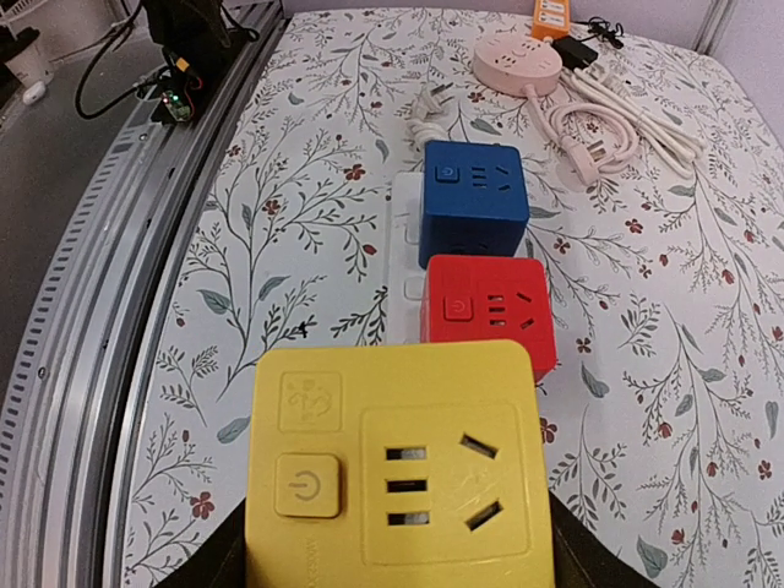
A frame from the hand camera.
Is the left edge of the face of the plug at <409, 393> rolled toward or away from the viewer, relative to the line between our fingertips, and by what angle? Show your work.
Normal (right, down, forward): x=-0.01, y=-0.46, z=-0.89
Line between the fingertips: x=1.00, y=-0.02, z=-0.01
Result: 0 degrees
